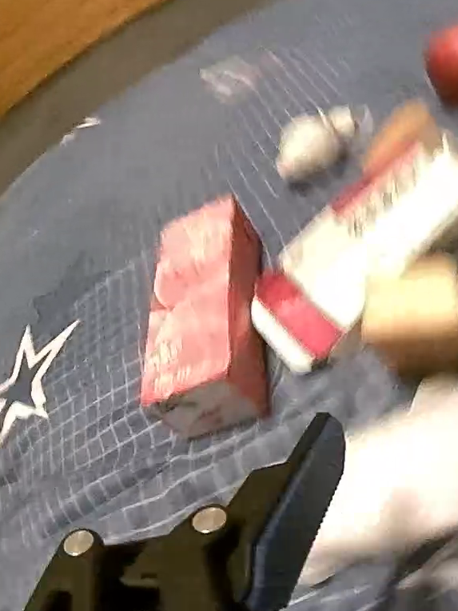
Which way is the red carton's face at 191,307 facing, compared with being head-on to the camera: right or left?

left

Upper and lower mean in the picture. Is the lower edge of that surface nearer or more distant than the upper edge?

nearer

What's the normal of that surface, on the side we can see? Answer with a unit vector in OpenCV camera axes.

[-0.48, -0.58, -0.65]

